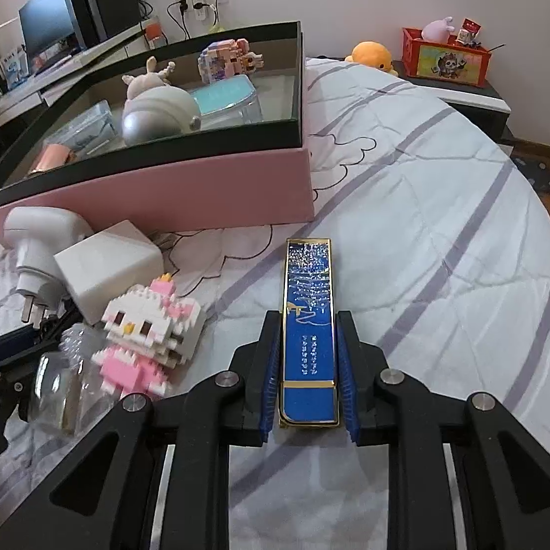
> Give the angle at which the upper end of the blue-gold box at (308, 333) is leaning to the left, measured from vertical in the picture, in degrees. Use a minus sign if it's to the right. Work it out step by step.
Ends: upper (306, 239); lower (310, 427)
Result: 1
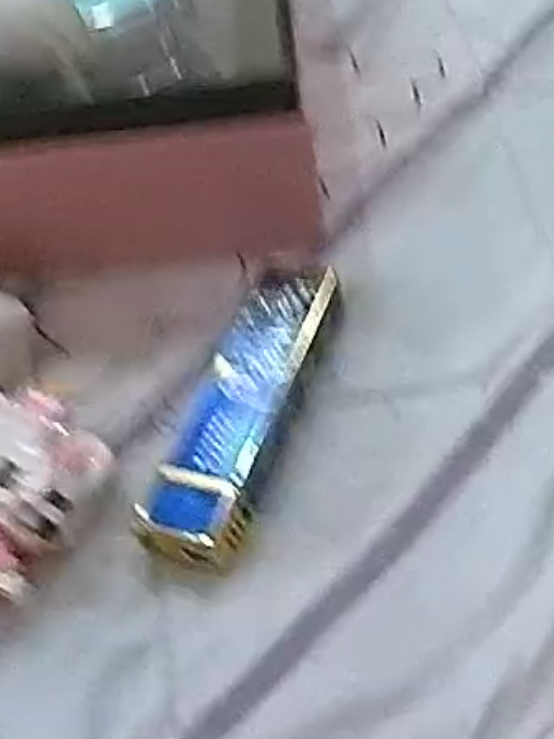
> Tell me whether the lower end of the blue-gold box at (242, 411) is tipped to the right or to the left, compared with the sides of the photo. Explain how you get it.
Ends: lower (173, 561); upper (309, 259)
Result: to the left
